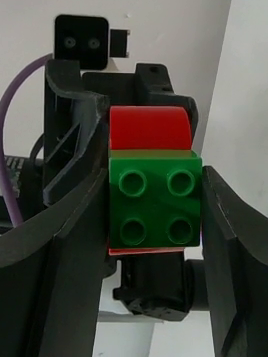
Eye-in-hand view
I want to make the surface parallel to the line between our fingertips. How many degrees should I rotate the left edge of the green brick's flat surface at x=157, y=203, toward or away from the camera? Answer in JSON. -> {"turn": "away", "degrees": 1}
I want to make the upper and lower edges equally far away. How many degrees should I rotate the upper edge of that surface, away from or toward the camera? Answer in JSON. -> {"turn": "away", "degrees": 9}
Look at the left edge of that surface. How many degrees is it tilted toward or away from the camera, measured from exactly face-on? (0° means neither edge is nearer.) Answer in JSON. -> {"direction": "away", "degrees": 1}
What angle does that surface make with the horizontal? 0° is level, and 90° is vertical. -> 77°
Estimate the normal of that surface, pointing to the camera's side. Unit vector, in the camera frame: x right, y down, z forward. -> x=-0.08, y=0.10, z=-0.99
